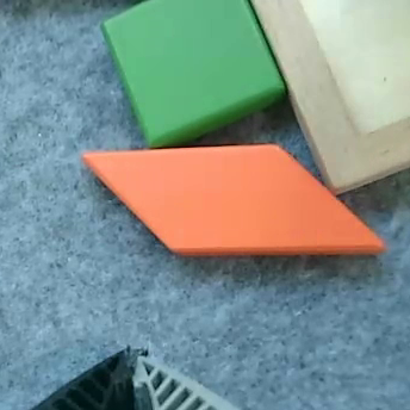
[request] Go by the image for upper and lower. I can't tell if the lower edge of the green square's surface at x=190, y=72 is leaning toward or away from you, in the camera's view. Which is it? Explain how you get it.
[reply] Normal (right, down, forward): (-0.15, -0.16, -0.97)
Result: Toward me
